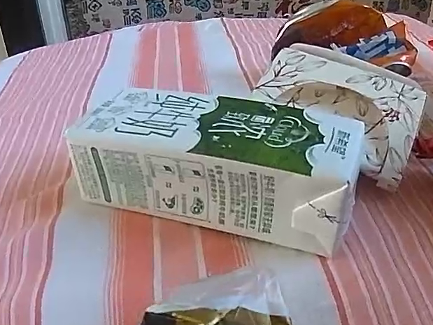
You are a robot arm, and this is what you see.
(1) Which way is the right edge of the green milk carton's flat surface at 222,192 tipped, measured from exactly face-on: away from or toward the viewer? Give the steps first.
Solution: Normal (right, down, forward): [-0.37, 0.51, -0.78]
Result: Toward.
